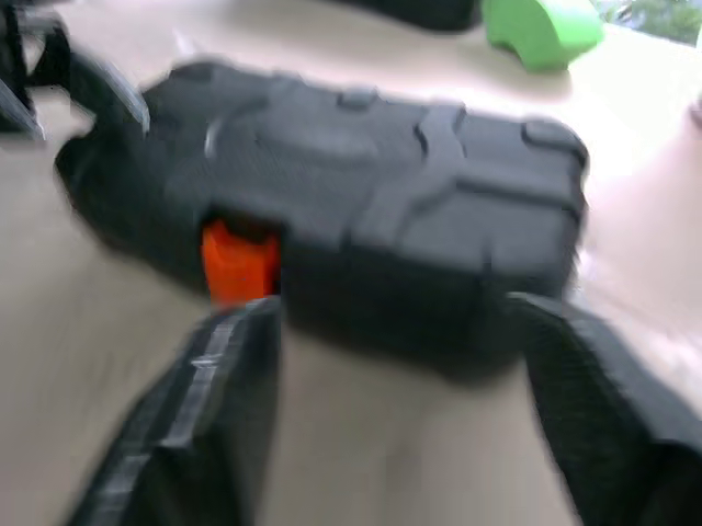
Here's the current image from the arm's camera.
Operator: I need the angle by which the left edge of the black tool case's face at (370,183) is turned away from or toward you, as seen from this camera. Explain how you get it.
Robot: Normal (right, down, forward): [-0.03, -0.66, -0.75]
Result: 0°
